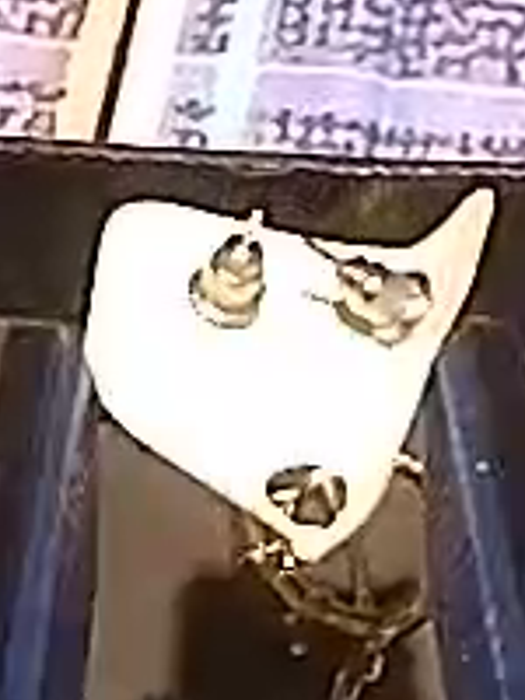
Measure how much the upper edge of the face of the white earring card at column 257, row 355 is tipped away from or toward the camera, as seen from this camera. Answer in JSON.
{"direction": "away", "degrees": 19}
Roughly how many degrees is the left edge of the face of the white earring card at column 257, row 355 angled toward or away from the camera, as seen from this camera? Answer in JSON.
{"direction": "toward", "degrees": 1}
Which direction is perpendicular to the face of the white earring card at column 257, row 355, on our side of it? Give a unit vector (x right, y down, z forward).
[0.02, -0.33, -0.94]
